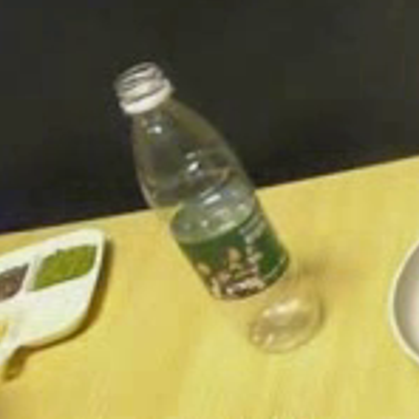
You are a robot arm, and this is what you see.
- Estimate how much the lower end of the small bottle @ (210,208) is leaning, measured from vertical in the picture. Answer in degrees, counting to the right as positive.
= 31
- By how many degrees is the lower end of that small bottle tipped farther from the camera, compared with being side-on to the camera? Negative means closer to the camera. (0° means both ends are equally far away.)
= 21
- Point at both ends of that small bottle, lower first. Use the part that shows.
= (298,344) and (130,68)
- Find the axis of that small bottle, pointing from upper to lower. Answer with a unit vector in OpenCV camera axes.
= x=0.44, y=0.83, z=0.35
